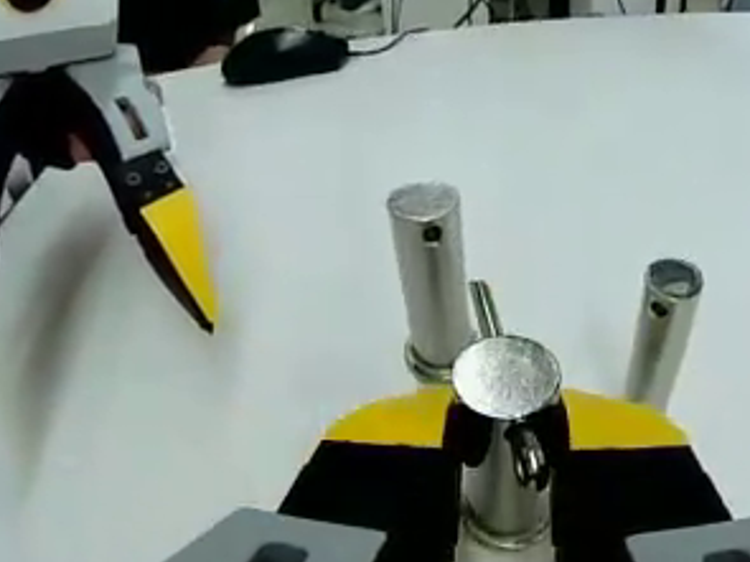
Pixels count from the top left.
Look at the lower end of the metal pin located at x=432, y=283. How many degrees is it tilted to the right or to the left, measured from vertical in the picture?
Right by 6 degrees.
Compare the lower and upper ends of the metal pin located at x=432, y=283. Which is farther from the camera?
Lower.
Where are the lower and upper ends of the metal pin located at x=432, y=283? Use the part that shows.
x=443, y=382 and x=423, y=183
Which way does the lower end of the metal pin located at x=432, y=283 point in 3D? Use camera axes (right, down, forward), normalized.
[0.13, 0.75, 0.65]
